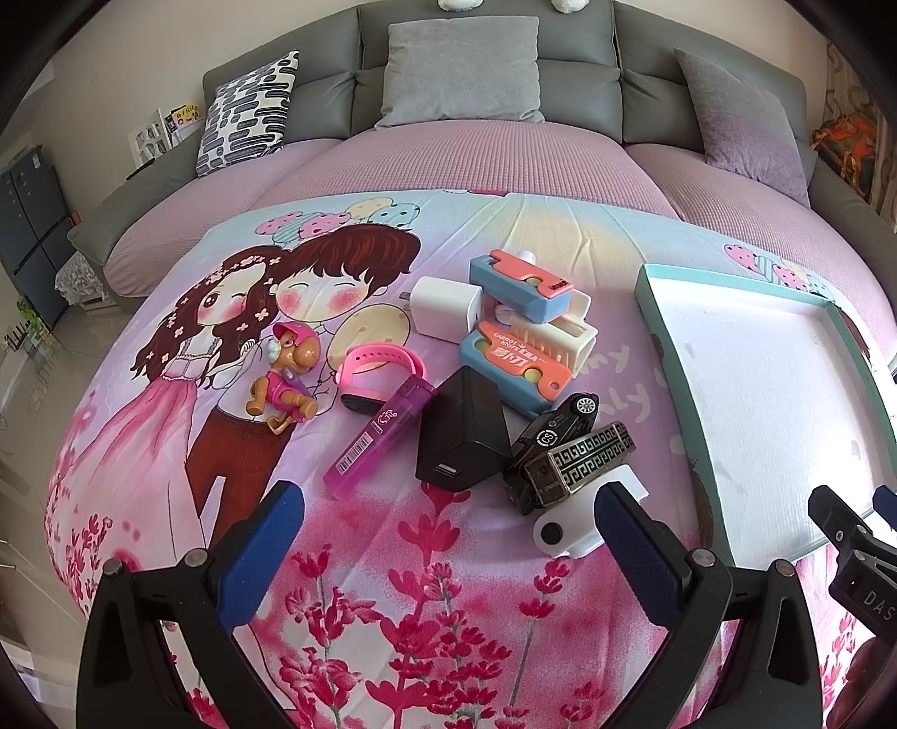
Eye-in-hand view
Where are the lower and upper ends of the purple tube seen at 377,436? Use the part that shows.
329,492 and 426,380

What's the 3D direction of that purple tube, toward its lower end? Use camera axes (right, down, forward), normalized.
x=-0.66, y=0.74, z=-0.15

